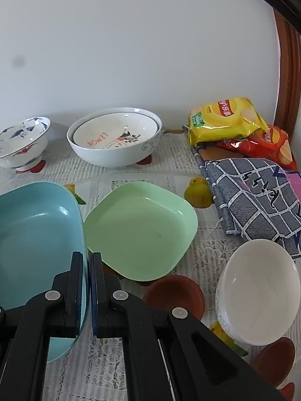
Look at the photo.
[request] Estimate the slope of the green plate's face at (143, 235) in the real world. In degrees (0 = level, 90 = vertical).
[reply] 1°.
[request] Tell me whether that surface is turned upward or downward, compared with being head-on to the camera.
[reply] Up.
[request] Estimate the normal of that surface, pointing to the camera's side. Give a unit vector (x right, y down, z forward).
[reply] x=0.01, y=-0.66, z=-0.75
